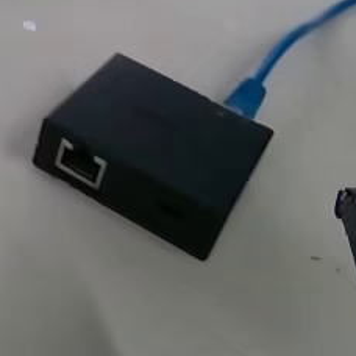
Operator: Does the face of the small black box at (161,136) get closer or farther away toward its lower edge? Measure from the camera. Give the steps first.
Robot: Normal (right, down, forward): x=0.32, y=-0.70, z=-0.64
Result: Closer
